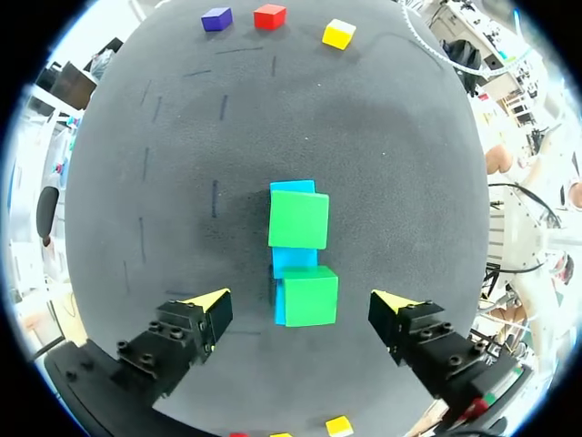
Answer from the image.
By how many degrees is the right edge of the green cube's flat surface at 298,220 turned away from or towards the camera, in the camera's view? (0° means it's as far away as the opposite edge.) away by 6 degrees
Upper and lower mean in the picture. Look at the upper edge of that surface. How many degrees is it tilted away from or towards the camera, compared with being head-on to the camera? 0 degrees
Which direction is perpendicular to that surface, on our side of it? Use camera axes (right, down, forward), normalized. [0.07, -0.02, -1.00]
